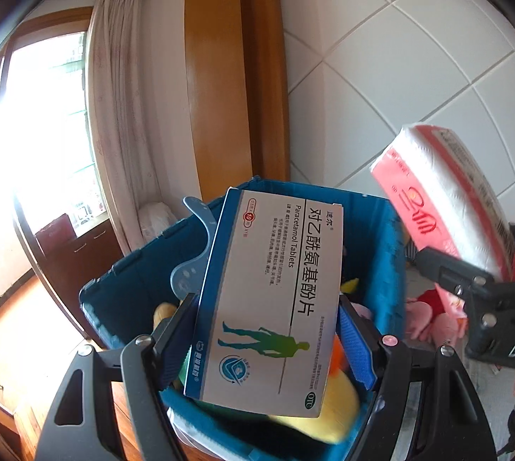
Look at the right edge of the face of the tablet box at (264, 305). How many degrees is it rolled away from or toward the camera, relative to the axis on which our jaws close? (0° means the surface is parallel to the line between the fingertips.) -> 0°.
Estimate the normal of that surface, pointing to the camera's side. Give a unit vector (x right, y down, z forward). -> x=-0.02, y=-0.43, z=-0.90
